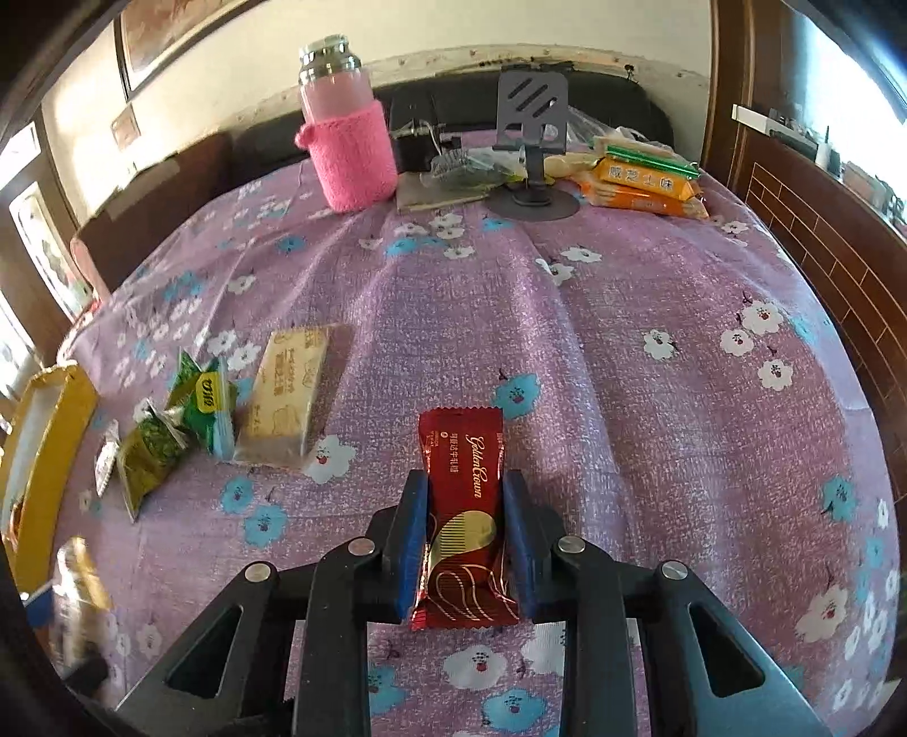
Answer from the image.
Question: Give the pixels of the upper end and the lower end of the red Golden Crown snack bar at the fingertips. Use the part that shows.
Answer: (462, 407) and (465, 631)

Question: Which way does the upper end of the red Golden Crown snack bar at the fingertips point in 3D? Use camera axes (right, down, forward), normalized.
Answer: (0.00, -0.81, 0.58)

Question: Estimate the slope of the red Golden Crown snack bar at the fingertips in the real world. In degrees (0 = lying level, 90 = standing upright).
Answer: 3 degrees

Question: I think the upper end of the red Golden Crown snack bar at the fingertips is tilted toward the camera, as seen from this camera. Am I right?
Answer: No

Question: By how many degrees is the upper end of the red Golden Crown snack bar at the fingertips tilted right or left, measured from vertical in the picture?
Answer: Left by 1 degree

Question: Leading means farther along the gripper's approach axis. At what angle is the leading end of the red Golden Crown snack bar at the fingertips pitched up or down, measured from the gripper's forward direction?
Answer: Up by 43 degrees

